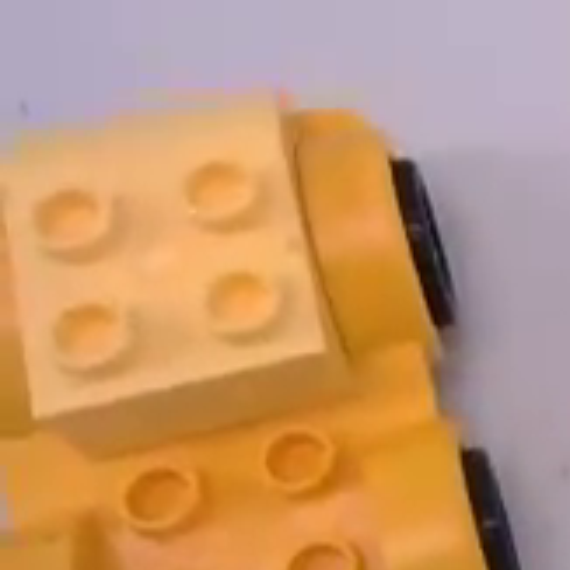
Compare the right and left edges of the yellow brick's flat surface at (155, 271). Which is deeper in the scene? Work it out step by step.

Normal (right, down, forward): x=-0.17, y=-0.34, z=-0.93
Result: left

